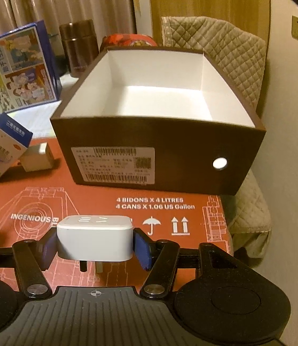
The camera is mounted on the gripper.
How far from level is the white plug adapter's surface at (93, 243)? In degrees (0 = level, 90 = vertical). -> 45°
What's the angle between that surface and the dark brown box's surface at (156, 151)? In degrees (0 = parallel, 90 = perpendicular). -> 45°
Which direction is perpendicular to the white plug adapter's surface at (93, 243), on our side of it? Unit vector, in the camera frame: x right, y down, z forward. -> [0.13, 0.06, -0.99]
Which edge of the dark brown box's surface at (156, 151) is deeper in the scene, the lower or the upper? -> The lower edge
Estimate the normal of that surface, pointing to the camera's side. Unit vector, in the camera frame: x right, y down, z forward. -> [-0.06, 0.74, -0.67]
